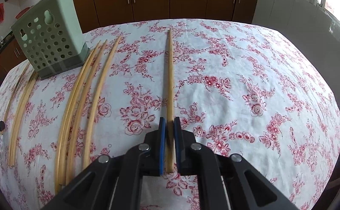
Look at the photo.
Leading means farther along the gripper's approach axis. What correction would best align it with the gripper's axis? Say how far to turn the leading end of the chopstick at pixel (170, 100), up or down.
turn it 35 deg down

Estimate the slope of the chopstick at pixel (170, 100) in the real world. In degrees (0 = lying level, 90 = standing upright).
1 deg

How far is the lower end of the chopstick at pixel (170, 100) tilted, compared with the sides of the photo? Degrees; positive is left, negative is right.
0

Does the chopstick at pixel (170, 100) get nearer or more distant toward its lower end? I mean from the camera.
nearer

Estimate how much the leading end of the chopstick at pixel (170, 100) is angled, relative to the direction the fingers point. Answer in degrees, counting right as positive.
1

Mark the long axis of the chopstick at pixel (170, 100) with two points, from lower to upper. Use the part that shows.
(169, 173) and (170, 28)

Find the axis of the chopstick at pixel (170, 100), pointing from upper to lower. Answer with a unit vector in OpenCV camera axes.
x=-0.01, y=0.83, z=-0.56

